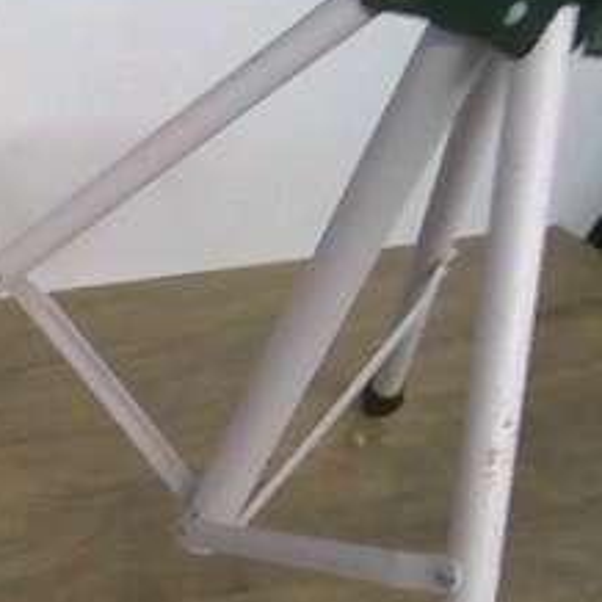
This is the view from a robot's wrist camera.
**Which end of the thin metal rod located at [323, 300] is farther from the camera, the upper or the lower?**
Lower.

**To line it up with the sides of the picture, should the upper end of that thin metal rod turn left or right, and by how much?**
Turn it left by 28°.

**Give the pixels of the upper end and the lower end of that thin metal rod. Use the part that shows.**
[466, 36] and [206, 520]

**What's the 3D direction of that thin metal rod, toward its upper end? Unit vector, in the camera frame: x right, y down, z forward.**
(0.36, -0.82, -0.44)

